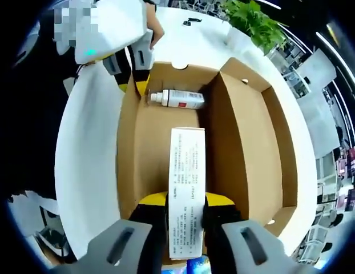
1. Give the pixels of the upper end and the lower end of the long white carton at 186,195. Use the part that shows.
187,127 and 184,260
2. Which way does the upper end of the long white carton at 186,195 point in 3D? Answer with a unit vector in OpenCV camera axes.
(0.03, -0.95, 0.32)
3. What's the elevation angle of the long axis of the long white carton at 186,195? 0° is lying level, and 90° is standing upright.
1 degree
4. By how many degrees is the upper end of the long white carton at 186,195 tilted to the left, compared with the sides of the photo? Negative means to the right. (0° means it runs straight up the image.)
-2
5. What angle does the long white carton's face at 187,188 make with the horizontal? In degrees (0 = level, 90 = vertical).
12 degrees
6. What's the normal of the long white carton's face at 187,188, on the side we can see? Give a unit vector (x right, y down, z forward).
(-0.02, -0.32, -0.95)
